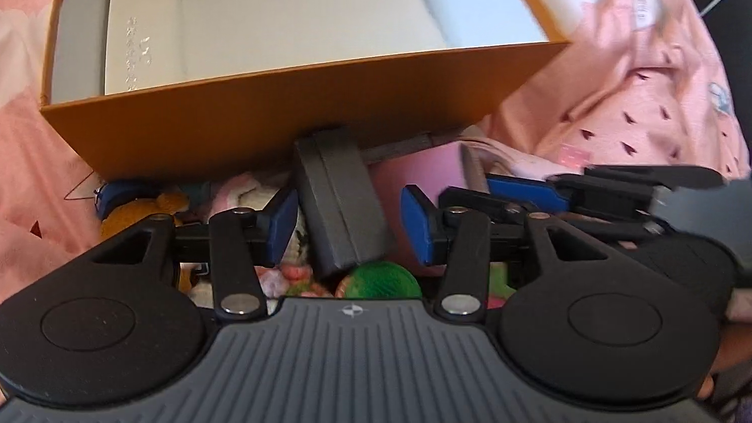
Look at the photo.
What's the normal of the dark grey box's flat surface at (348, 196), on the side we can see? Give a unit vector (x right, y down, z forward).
x=0.20, y=-0.33, z=-0.92
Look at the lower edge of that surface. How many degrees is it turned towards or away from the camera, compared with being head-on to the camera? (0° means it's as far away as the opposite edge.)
Towards by 22 deg
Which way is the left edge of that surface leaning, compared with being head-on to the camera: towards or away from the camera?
Towards
